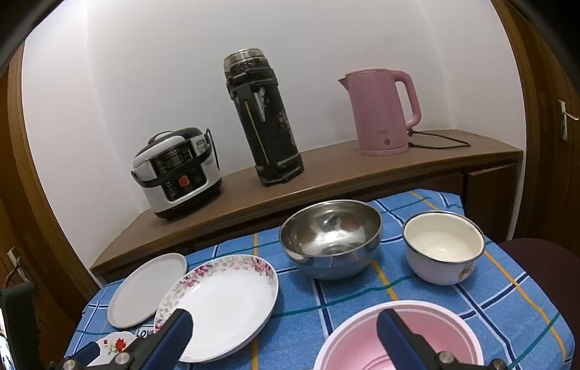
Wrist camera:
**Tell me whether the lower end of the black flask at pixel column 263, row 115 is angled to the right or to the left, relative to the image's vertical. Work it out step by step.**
Ends: lower column 284, row 182; upper column 241, row 49
Result: Right.

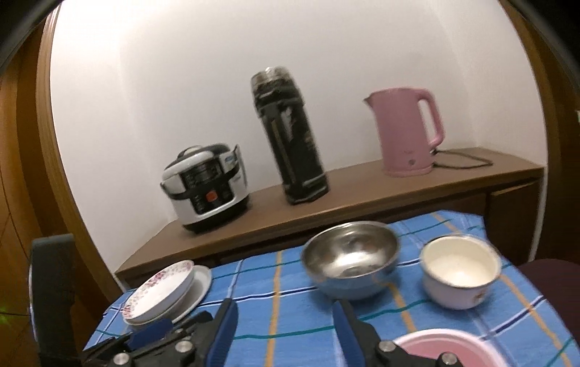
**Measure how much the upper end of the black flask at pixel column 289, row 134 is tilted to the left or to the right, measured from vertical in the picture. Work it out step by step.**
Ends: upper column 267, row 68; lower column 309, row 201
Result: Left by 17 degrees.

